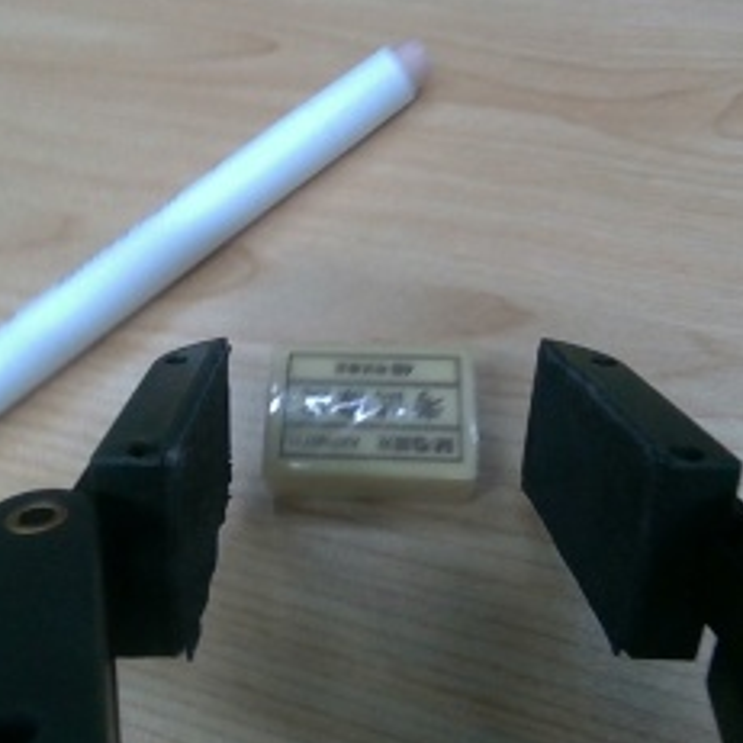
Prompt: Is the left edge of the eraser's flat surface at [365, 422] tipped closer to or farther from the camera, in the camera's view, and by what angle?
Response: farther by 2 degrees

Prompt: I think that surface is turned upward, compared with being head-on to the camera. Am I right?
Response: yes

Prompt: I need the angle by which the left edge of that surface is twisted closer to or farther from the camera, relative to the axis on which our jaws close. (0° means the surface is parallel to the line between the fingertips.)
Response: farther by 6 degrees

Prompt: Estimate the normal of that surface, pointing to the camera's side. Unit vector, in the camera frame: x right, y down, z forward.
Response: [-0.02, -0.41, -0.91]

